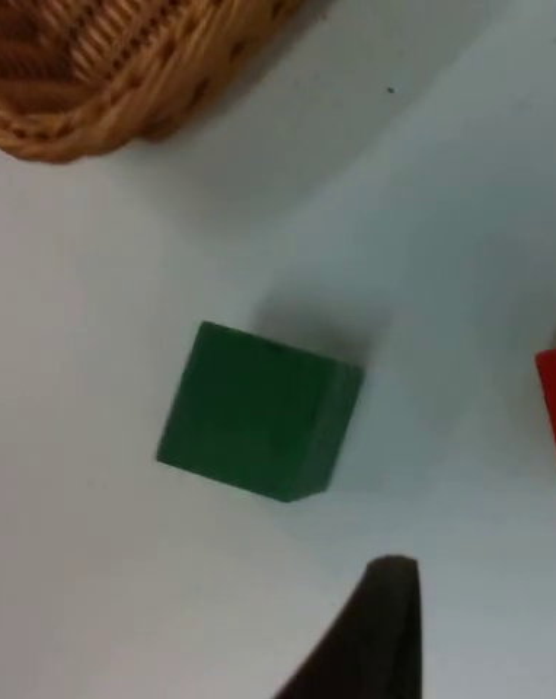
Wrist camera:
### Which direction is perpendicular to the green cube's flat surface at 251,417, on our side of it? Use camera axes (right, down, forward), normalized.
x=-0.30, y=-0.12, z=-0.95

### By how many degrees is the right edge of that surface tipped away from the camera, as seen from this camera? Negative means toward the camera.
-19

